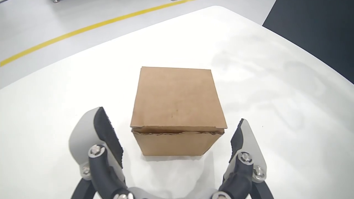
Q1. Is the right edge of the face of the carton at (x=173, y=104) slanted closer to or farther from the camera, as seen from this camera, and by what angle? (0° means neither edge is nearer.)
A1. 5 degrees farther

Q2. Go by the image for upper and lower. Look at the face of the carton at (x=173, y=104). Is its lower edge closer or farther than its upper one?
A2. closer

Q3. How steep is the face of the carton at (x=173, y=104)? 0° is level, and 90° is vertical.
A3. 2 degrees

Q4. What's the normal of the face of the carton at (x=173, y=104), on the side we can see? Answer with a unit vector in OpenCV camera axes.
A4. [0.08, -0.63, -0.77]

